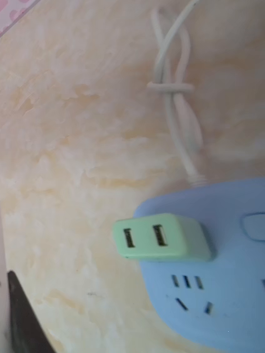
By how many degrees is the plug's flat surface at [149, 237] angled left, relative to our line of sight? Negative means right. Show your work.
Normal (right, down, forward): x=-0.43, y=-0.21, z=-0.88
Result: 23
